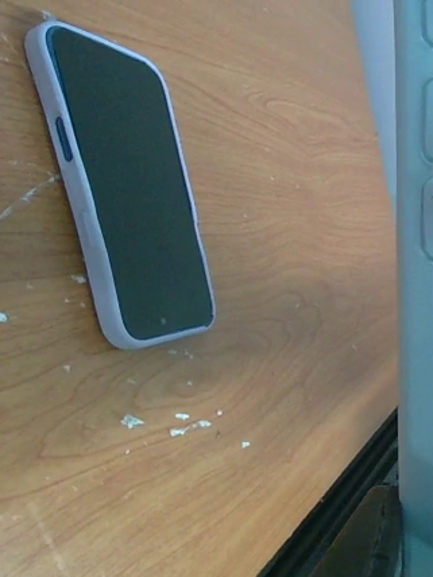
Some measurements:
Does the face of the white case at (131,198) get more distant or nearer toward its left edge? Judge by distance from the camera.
nearer
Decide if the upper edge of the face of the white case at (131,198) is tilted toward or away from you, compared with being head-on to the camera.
away
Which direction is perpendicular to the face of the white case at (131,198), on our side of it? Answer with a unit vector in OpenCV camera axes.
[0.80, -0.18, -0.58]
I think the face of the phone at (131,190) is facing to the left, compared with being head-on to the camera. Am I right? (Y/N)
N
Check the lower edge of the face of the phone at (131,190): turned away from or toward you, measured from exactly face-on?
toward
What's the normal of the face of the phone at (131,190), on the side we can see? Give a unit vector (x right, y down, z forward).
[0.80, -0.18, -0.58]
